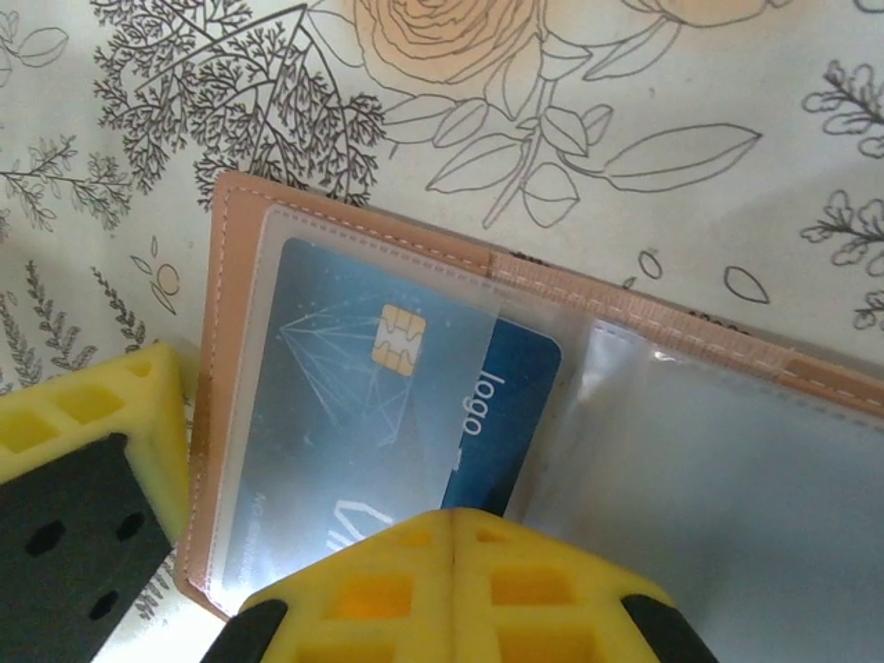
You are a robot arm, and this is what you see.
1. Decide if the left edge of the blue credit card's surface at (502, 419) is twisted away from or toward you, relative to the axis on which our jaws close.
Away
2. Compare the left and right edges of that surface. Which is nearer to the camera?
The right edge
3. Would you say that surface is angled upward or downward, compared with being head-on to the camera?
Down
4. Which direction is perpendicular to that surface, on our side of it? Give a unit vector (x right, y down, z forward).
(-0.39, 0.17, -0.91)
